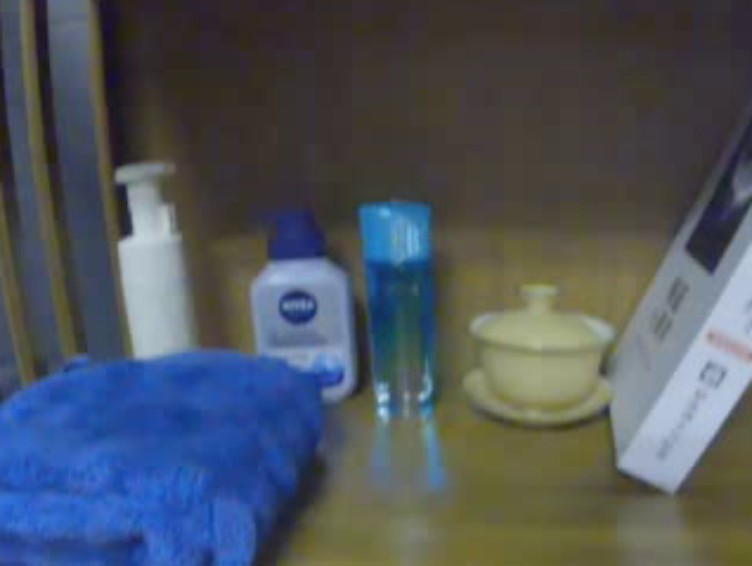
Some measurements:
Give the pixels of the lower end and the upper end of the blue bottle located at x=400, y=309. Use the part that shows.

x=407, y=418 and x=392, y=201

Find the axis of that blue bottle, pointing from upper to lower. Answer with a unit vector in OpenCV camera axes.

x=0.07, y=0.96, z=0.28

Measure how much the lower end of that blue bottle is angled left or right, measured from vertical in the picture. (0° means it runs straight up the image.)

right by 4°

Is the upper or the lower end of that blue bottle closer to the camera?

upper

